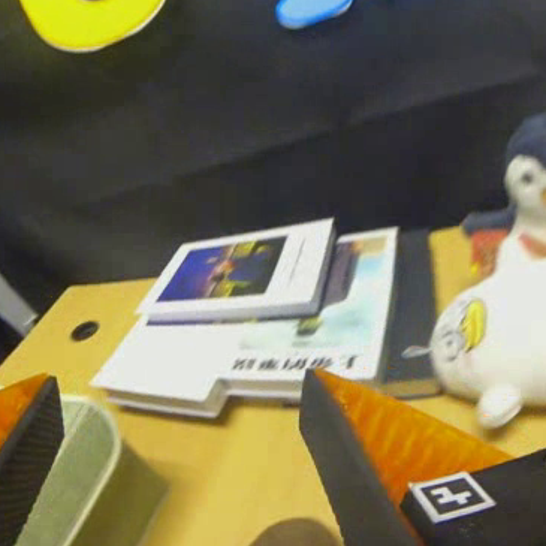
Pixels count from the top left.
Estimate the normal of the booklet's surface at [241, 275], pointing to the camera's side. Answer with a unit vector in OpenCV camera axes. x=-0.37, y=-0.71, z=-0.61
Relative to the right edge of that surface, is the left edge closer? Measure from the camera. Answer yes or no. No
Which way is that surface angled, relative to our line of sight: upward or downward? Up
